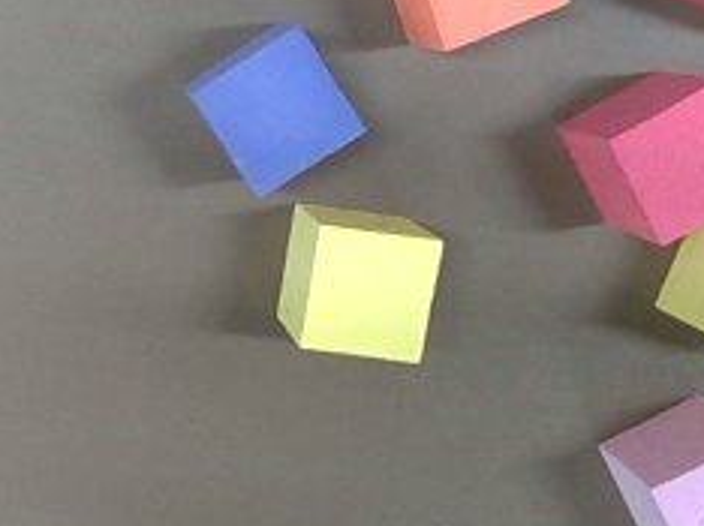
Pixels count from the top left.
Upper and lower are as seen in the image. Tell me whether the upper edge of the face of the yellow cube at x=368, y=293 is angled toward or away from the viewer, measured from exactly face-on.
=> Toward
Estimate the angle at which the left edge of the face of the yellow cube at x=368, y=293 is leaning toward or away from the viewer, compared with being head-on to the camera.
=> 15° toward
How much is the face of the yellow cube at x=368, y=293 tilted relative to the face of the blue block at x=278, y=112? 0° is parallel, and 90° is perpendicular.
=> 1°
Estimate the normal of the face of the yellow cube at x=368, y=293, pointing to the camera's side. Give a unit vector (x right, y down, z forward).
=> [0.25, 0.21, -0.95]
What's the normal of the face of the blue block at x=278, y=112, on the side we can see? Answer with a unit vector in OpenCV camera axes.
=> [0.23, 0.22, -0.95]
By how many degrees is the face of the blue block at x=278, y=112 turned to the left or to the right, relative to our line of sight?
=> 10° right
